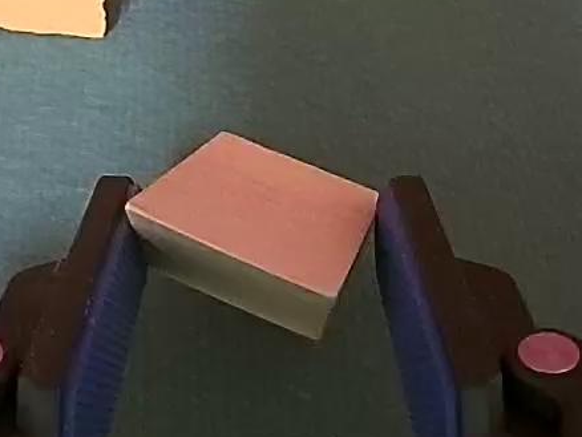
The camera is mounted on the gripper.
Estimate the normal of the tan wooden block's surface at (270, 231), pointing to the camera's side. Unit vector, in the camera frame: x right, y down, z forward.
x=0.14, y=-0.78, z=-0.62
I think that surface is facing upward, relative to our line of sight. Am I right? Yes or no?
yes
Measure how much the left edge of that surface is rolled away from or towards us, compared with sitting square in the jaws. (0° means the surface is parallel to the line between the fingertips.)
towards by 7 deg
